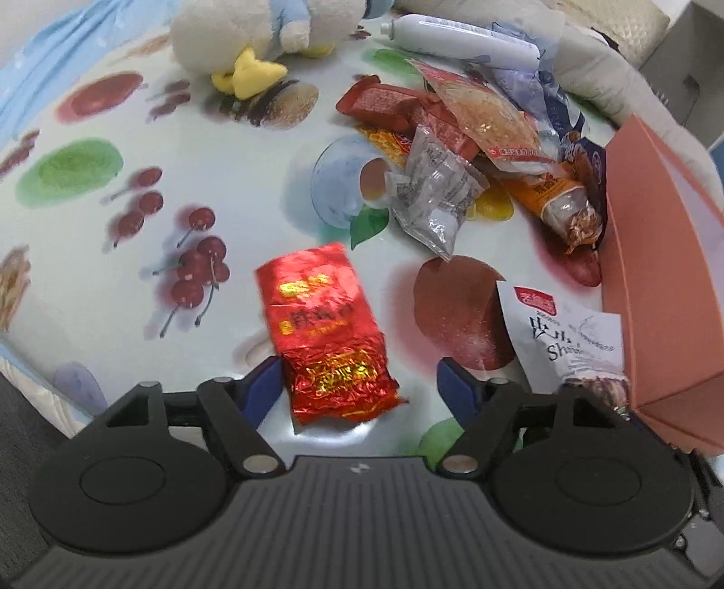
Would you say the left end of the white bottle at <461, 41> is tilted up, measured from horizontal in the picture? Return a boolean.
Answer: True
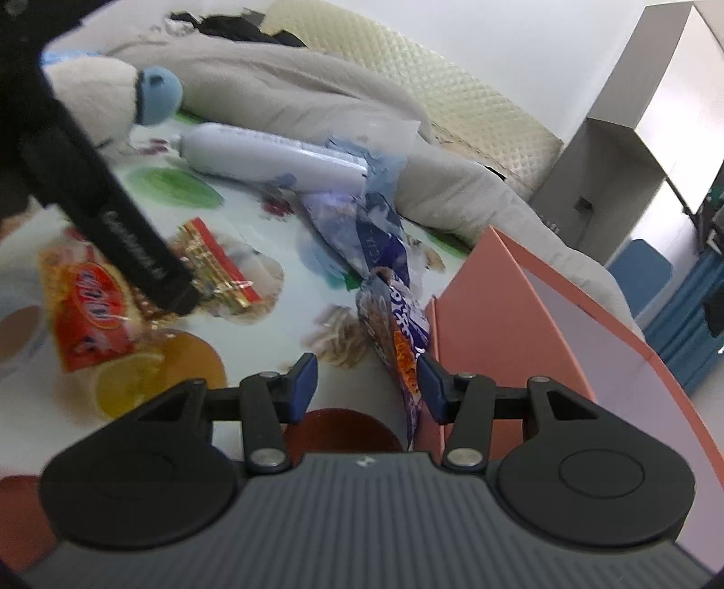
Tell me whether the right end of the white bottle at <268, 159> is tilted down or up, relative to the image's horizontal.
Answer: Down
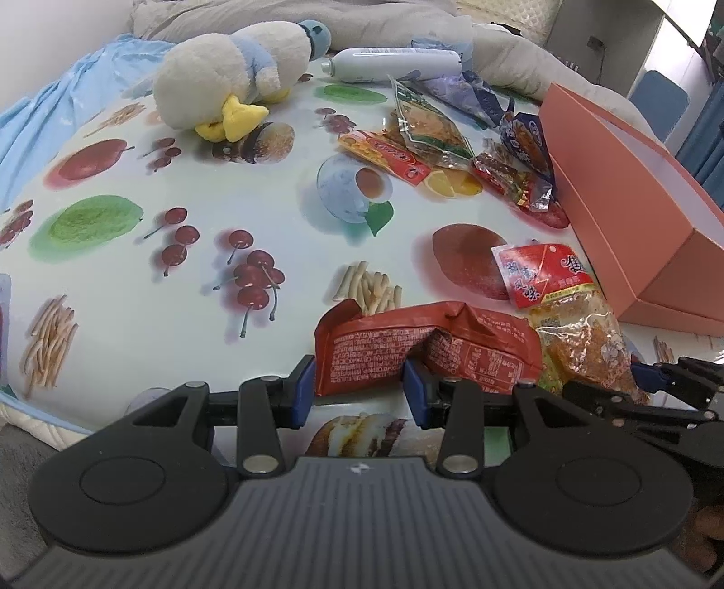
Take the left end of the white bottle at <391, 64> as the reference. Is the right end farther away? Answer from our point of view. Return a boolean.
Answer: True
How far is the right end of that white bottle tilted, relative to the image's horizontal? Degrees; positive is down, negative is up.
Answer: -1
